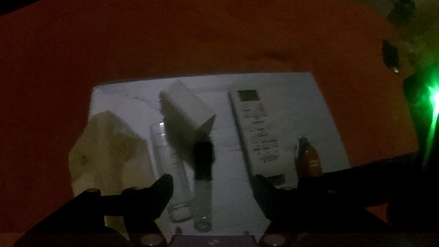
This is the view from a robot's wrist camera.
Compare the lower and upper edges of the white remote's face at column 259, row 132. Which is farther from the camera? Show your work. Normal (right, down, forward): [0.13, -0.52, -0.84]
Result: Upper.
